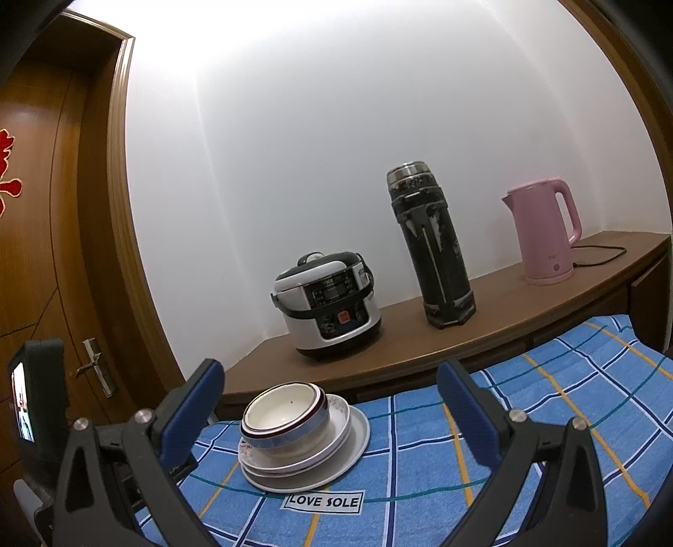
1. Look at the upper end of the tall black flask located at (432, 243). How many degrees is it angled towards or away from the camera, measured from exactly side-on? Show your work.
Ends: upper (401, 164); lower (456, 325)
Axis, lower to upper (right, down, forward): x=-0.34, y=-0.94, z=-0.02
Result: 2° towards
